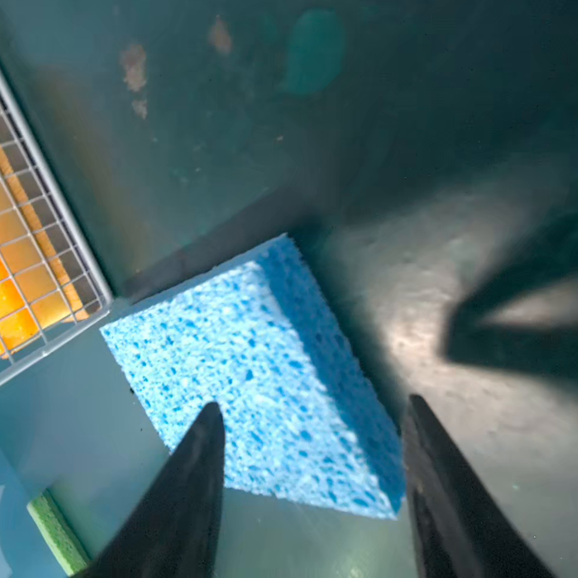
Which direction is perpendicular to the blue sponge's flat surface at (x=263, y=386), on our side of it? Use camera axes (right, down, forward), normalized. x=-0.57, y=0.51, z=-0.64
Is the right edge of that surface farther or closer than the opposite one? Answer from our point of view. closer
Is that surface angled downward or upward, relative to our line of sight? downward
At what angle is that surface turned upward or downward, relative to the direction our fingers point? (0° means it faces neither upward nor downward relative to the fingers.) upward by 2°
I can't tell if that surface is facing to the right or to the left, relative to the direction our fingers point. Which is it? to the left
